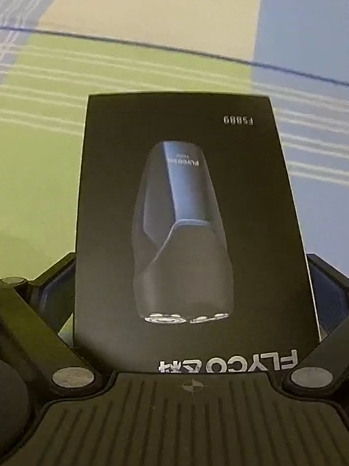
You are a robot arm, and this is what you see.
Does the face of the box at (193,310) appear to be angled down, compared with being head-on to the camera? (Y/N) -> N
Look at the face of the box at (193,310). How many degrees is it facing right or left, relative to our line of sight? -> Right by 6°.
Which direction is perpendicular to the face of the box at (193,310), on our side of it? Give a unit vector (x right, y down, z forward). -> x=0.06, y=-0.40, z=-0.92
